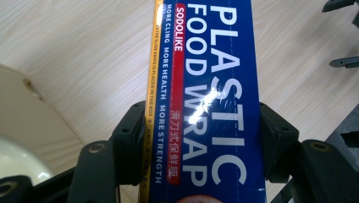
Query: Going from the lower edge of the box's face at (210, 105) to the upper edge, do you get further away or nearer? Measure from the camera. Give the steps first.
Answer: Normal (right, down, forward): x=0.04, y=-0.30, z=-0.95
Result: Further away
